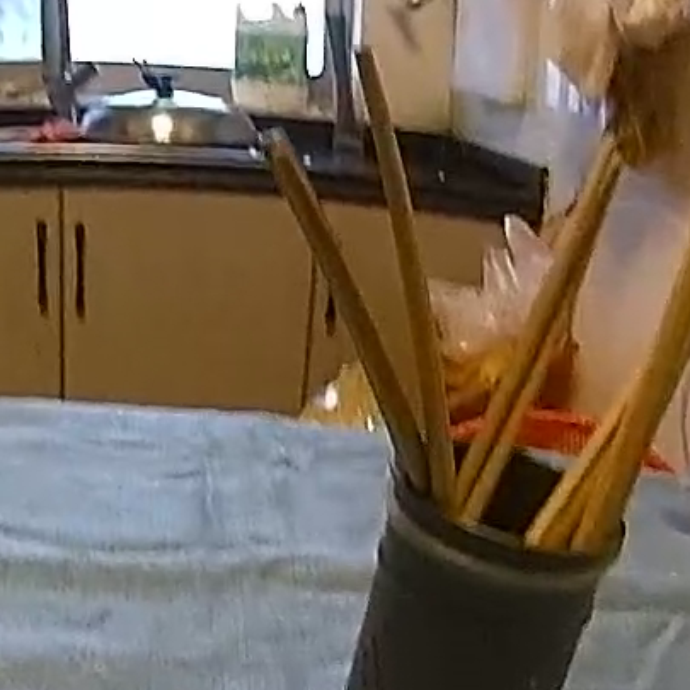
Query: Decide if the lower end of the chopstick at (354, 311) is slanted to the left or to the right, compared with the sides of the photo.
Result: Right.
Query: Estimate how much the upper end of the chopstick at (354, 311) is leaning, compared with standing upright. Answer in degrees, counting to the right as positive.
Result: -28
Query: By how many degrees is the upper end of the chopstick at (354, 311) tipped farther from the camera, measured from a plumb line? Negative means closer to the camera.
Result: -23
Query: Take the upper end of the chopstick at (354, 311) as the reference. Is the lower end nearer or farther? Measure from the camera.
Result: Farther.
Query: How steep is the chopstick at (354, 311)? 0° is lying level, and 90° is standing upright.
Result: 56°.
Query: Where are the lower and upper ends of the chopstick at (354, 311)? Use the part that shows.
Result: (430, 495) and (267, 133)
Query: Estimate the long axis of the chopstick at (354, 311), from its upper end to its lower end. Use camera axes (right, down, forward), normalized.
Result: [0.34, 0.77, 0.54]
